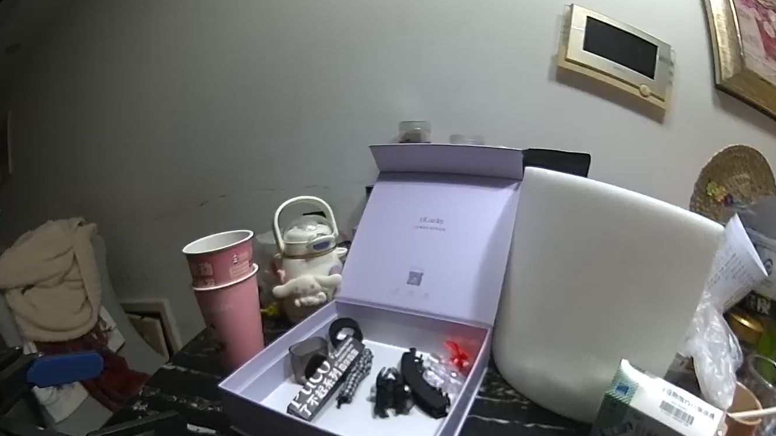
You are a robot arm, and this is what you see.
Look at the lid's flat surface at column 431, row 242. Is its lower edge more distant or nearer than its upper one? nearer
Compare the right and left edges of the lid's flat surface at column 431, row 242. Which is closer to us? right
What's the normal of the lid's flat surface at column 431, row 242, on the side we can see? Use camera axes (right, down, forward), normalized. [-0.35, -0.53, -0.77]
